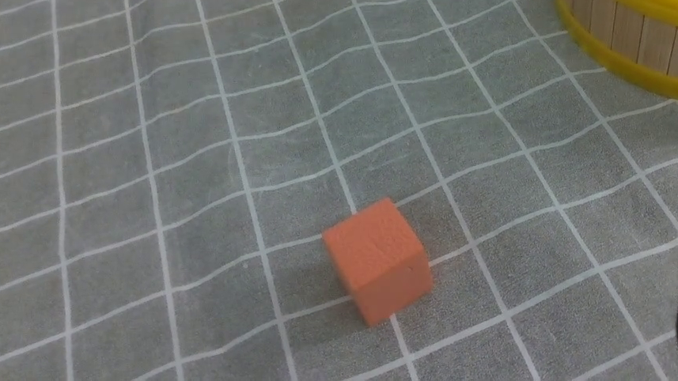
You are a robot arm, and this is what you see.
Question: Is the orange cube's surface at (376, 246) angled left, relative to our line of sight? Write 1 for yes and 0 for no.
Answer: 1

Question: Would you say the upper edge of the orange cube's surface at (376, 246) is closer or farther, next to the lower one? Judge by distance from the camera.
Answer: Farther.

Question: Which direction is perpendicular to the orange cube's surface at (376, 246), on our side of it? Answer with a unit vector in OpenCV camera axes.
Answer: x=-0.18, y=-0.60, z=-0.78

